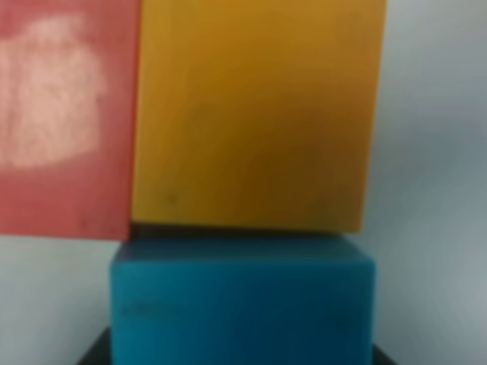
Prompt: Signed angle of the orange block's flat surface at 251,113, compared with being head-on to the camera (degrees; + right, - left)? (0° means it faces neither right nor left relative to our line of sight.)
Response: 12

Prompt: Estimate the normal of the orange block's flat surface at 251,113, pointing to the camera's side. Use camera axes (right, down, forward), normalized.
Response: x=0.20, y=0.05, z=-0.98

